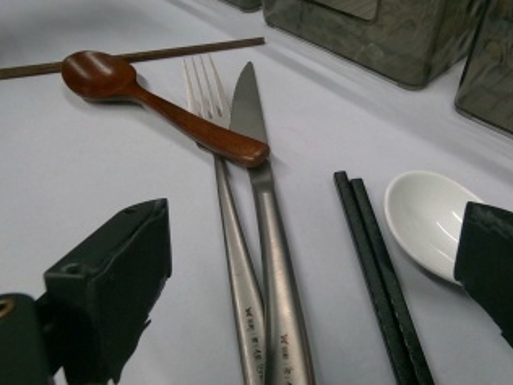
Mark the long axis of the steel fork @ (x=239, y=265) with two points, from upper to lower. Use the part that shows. (x=218, y=158) and (x=263, y=384)
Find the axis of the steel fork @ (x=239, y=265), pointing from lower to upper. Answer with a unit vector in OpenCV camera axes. [-0.20, -0.73, 0.65]
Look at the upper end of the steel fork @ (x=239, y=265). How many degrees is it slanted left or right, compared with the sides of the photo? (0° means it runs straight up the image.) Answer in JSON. {"direction": "left", "degrees": 11}
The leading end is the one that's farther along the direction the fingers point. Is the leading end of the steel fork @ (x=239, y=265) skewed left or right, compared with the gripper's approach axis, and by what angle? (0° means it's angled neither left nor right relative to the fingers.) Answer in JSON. {"direction": "left", "degrees": 16}
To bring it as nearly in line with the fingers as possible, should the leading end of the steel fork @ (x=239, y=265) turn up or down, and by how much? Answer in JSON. {"turn": "down", "degrees": 31}
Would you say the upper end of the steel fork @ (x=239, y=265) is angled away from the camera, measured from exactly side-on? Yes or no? yes
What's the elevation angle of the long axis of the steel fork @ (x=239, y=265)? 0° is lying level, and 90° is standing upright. 0°
